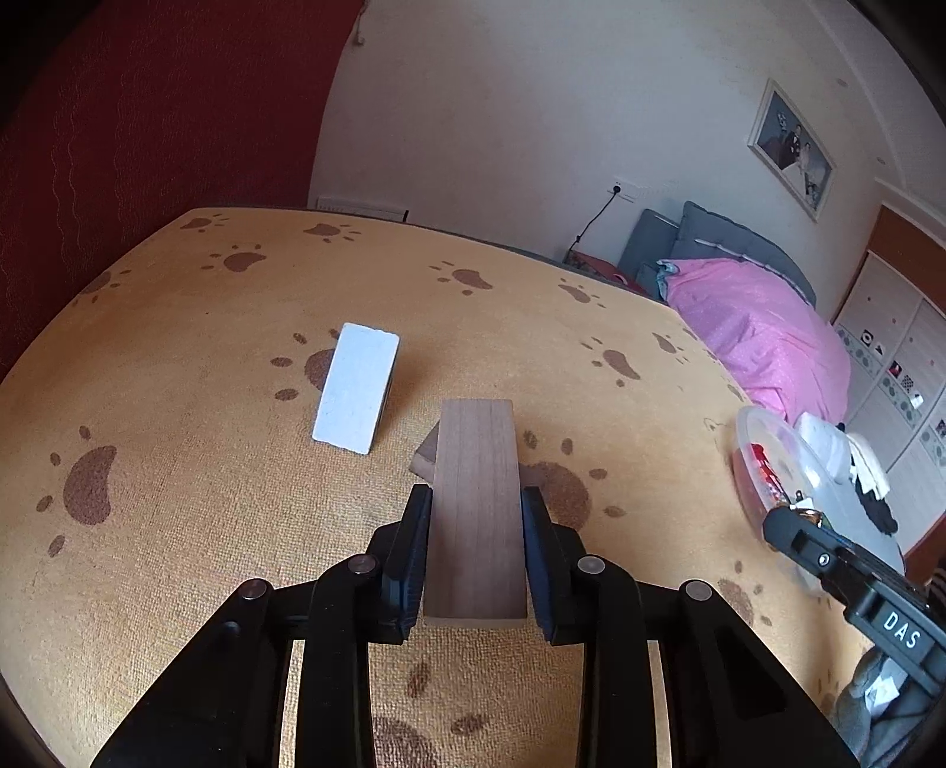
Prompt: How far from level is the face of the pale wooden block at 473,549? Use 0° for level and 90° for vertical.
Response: 17°

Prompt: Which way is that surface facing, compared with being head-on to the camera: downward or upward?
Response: upward

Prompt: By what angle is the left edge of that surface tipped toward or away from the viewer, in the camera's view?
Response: 2° toward the viewer

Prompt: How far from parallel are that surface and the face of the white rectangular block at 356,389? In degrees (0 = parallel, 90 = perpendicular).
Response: 39°

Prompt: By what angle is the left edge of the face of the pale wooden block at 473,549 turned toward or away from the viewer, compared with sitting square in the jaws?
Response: 1° toward the viewer

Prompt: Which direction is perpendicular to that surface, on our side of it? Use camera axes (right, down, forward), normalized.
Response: x=0.02, y=-0.73, z=-0.69

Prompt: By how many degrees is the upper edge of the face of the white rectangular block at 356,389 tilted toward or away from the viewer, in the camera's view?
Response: 7° away from the viewer

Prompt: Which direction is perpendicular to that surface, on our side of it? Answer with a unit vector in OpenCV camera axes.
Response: x=0.13, y=-0.13, z=-0.98

